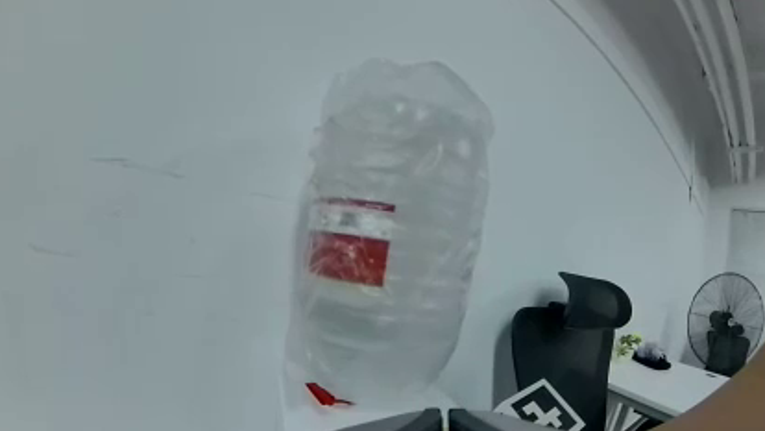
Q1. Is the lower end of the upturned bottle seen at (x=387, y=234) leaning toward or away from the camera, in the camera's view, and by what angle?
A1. 0 degrees

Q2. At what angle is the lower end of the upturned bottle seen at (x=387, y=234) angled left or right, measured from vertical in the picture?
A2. Left by 10 degrees

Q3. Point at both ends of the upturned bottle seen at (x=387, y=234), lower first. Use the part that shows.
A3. (x=362, y=404) and (x=425, y=58)

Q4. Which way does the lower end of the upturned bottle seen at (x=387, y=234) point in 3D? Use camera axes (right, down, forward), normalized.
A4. (-0.18, 0.98, -0.06)

